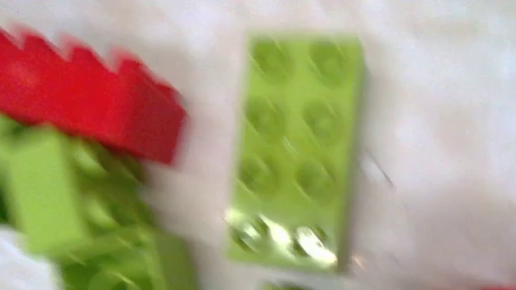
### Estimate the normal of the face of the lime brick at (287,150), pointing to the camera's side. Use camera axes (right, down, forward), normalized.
x=-0.28, y=-0.28, z=-0.92

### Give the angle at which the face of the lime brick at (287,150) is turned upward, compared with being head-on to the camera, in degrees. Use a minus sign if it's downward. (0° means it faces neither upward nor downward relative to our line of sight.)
16

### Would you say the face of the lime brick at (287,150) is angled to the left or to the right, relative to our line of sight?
left

